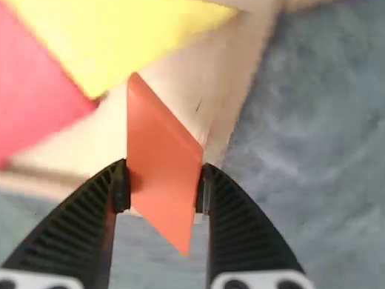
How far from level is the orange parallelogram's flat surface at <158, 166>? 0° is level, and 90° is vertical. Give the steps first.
Normal (right, down, forward): x=-0.21, y=0.56, z=-0.80
Up: x=0.04, y=0.57, z=-0.82
Result: 15 degrees
